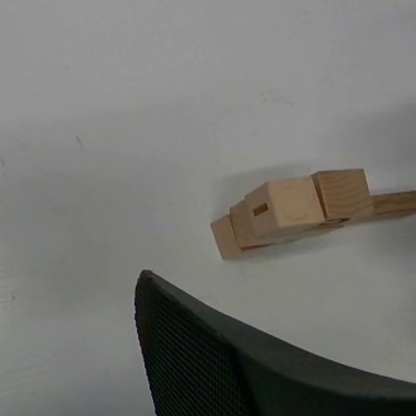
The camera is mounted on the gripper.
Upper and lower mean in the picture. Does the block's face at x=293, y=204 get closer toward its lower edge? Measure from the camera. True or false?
true
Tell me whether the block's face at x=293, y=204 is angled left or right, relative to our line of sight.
right
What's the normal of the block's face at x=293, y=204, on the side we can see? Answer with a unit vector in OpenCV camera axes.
(0.38, -0.27, -0.88)
